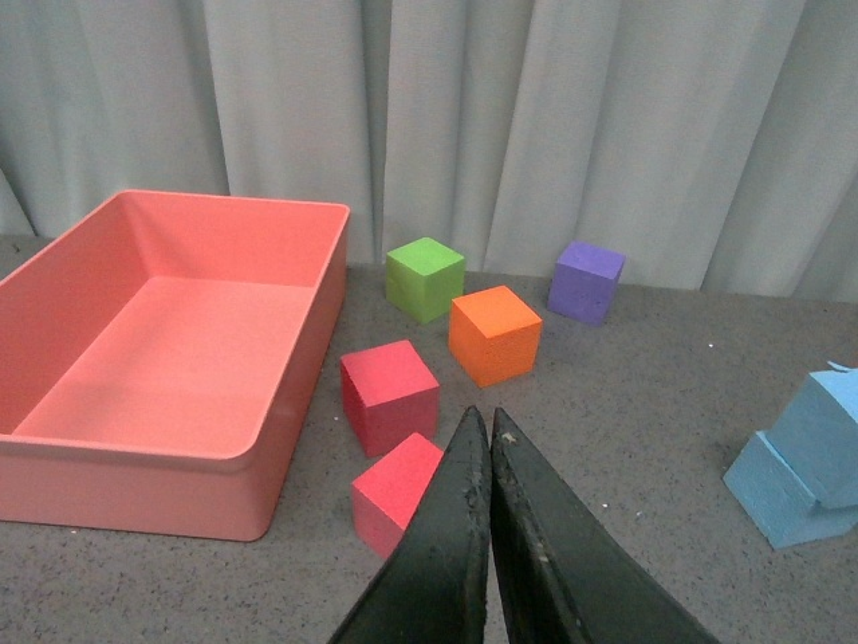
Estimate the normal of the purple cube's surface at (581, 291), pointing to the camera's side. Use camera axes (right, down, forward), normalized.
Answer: x=-0.50, y=0.50, z=-0.71
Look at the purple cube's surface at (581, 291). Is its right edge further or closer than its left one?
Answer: closer
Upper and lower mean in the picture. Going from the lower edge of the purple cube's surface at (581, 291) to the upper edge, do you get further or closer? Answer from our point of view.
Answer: closer
